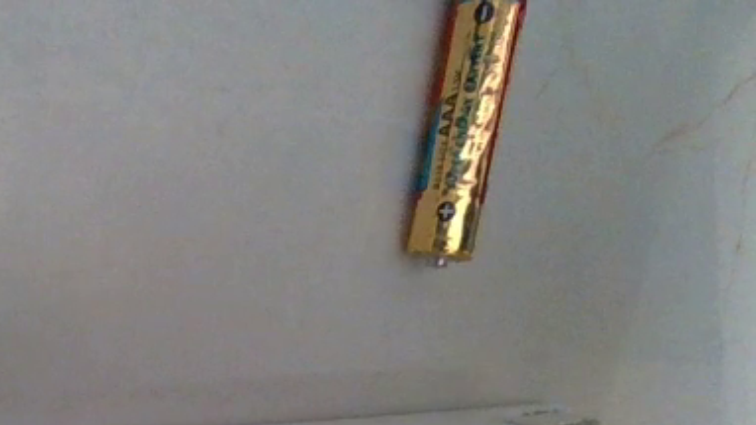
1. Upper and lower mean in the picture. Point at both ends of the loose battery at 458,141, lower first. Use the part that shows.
432,265 and 488,0
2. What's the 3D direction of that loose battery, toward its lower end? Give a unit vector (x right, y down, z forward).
(-0.15, 0.98, -0.13)
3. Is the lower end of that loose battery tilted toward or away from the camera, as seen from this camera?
Toward.
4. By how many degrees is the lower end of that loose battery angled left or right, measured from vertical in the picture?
Left by 12 degrees.
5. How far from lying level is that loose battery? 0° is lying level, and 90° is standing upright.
1 degree.
